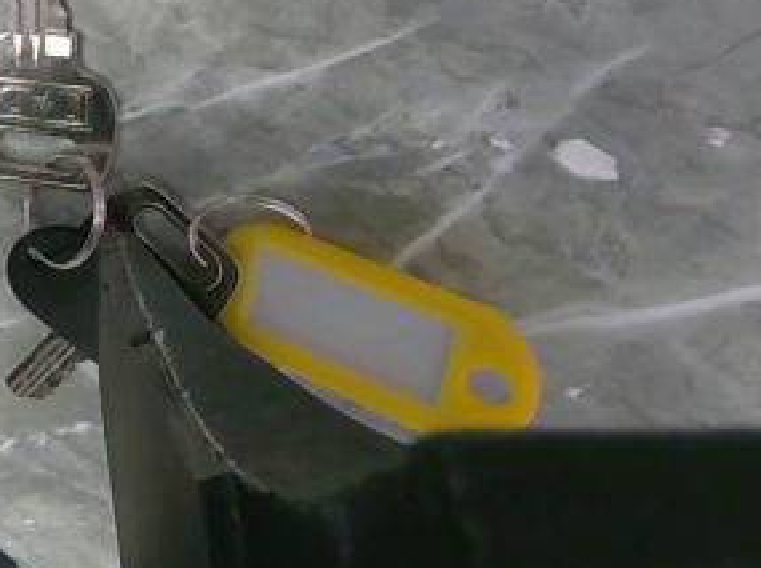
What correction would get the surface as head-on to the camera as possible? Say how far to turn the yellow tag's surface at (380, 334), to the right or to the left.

Turn it 21 degrees right

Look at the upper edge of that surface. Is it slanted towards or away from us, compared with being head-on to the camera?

Towards

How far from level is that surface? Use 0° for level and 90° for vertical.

20 degrees

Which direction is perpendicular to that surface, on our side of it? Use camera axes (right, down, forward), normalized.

x=-0.32, y=0.34, z=-0.88

